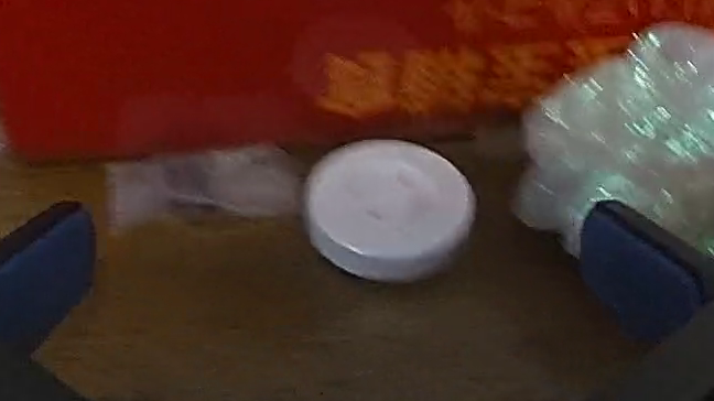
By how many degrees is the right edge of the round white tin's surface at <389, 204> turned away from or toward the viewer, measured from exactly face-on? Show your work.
Normal (right, down, forward): x=0.03, y=-0.68, z=-0.73
Result: 5° away

